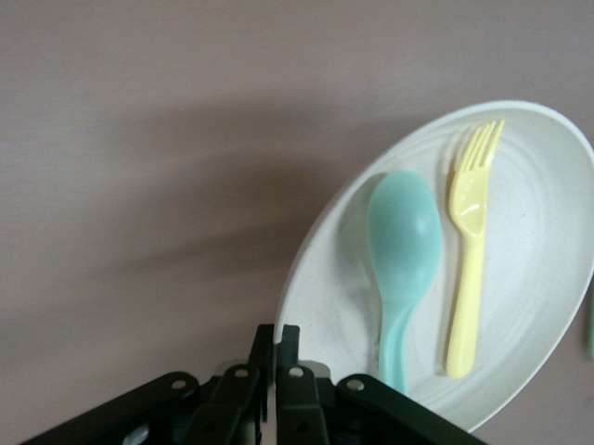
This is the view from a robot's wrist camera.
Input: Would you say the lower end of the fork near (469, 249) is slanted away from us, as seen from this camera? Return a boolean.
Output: true
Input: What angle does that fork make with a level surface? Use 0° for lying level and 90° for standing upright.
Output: 7°
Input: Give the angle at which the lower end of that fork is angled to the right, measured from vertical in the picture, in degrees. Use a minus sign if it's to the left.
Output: -2
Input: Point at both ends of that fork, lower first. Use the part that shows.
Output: (464, 380) and (473, 122)
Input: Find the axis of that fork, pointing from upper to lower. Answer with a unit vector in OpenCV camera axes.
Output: [0.16, 0.90, 0.39]
